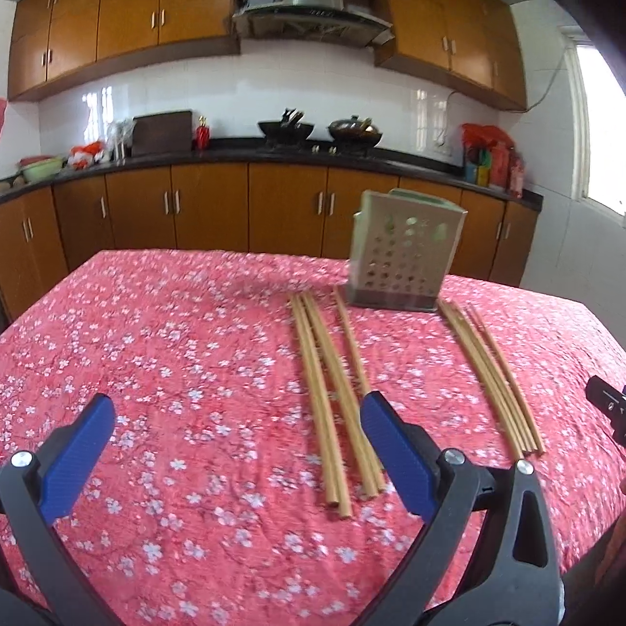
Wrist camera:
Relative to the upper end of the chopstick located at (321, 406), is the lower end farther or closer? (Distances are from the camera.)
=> closer
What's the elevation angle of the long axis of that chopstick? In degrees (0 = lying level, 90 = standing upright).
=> 0°
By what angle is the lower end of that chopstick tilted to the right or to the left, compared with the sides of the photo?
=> 12° to the right
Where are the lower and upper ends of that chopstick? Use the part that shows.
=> (340, 519) and (294, 294)
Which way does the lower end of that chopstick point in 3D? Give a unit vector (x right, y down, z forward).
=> (0.18, 0.54, -0.83)
